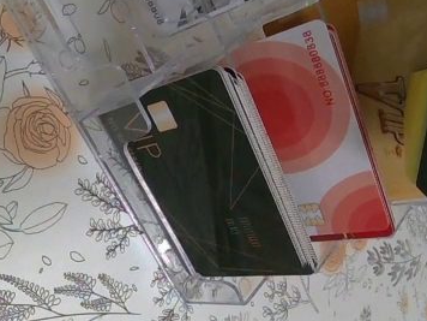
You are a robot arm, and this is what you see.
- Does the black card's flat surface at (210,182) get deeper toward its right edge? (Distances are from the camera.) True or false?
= False
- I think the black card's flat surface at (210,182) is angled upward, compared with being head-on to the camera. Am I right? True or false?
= False
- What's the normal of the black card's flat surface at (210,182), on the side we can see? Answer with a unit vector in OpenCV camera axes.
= (-0.32, 0.45, -0.83)
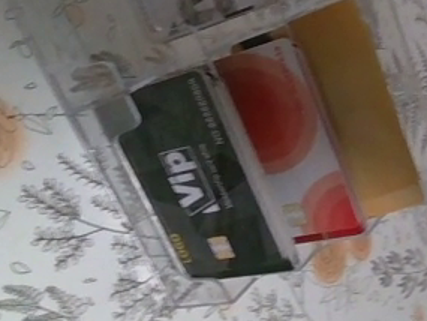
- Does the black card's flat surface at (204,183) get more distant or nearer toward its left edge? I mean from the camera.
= More distant
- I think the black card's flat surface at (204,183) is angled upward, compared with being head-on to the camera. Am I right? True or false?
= False
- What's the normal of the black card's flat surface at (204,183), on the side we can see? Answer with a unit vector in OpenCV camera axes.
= (-0.40, 0.44, -0.80)
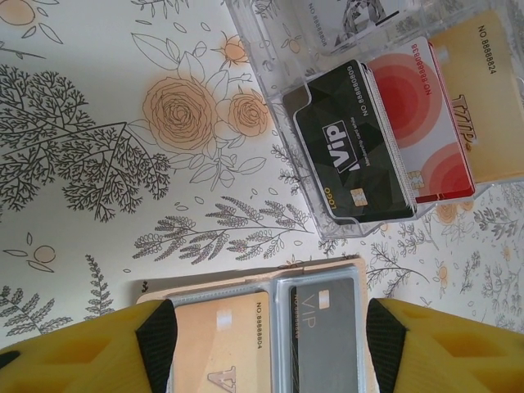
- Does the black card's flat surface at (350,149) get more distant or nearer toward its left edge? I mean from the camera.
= More distant
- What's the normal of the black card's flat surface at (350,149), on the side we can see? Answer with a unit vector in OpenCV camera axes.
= (-0.59, 0.33, -0.74)
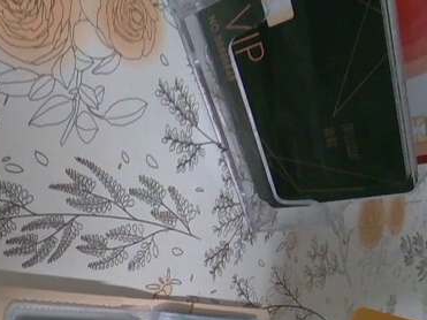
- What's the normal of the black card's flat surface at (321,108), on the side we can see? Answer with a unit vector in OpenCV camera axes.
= (-0.28, 0.39, -0.88)
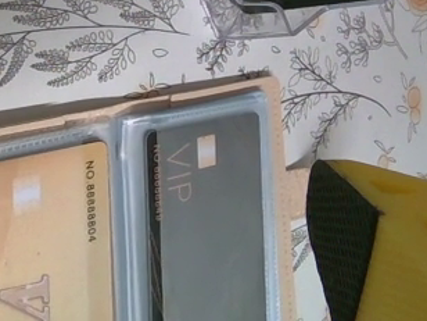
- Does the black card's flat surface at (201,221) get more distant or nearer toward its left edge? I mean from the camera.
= Nearer
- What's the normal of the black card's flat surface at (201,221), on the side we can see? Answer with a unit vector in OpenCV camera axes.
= (0.69, 0.19, -0.70)
